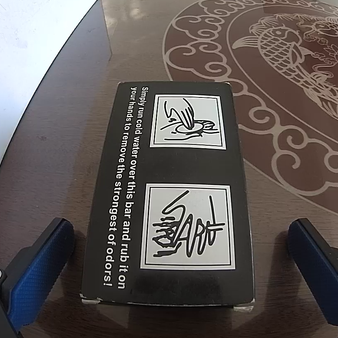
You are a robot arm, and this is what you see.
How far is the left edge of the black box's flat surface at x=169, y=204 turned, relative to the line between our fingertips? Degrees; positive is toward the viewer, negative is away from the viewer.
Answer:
-1
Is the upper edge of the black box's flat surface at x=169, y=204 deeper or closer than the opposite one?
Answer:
deeper
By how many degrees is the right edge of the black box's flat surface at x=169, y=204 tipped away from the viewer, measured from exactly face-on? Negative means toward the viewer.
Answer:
-2
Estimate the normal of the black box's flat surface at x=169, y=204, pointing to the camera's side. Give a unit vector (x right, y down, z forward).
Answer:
x=-0.03, y=-0.50, z=-0.87
